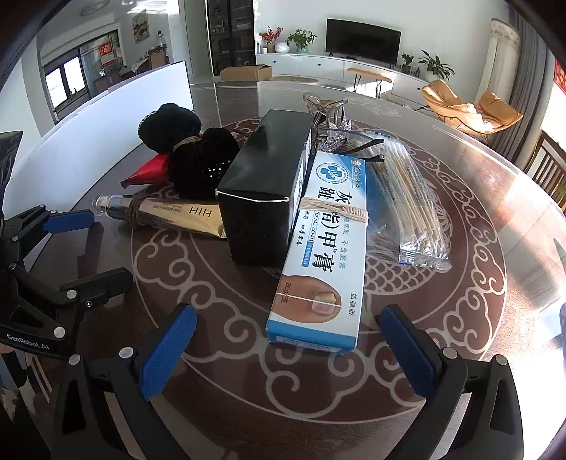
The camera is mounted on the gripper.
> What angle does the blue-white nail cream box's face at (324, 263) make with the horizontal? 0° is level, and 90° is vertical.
4 deg
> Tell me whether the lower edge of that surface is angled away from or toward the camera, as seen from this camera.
toward
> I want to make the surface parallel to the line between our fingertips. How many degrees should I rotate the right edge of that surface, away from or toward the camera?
turn it toward the camera by 1 deg
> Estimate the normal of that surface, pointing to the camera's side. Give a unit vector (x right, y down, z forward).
(0.00, -0.58, -0.81)
